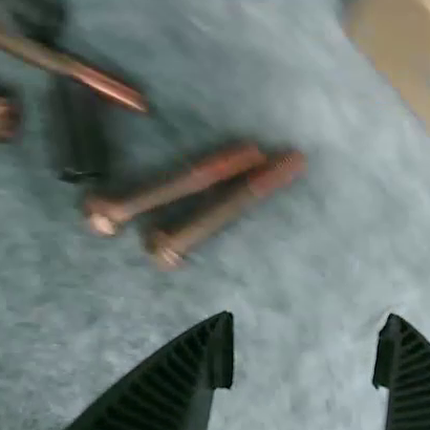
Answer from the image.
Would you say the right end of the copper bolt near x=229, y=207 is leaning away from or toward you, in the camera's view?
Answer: away
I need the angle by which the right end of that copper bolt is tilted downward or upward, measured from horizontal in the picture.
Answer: up by 35°
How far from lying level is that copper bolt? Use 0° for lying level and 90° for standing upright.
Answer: 2°
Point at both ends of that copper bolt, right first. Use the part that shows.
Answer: x=303, y=154 and x=154, y=260
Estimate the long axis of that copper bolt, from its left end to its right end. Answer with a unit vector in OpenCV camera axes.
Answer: x=0.81, y=-0.58, z=0.11
